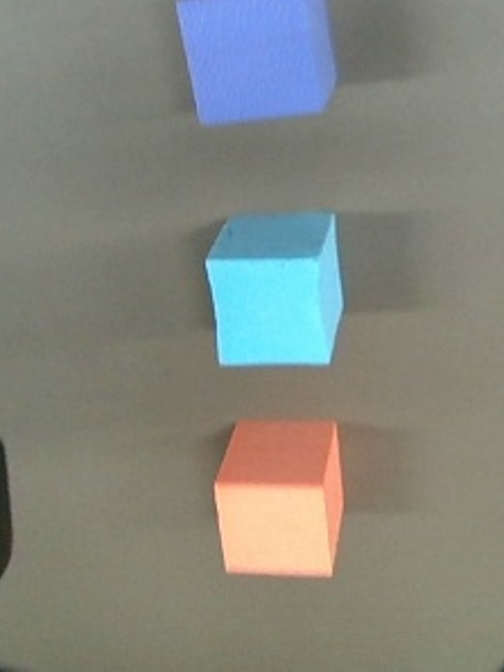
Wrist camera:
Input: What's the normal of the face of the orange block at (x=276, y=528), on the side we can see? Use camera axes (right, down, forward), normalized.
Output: [-0.23, 0.48, -0.85]
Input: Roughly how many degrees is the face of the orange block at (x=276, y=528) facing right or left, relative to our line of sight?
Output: left by 15 degrees
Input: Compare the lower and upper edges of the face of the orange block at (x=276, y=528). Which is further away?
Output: lower
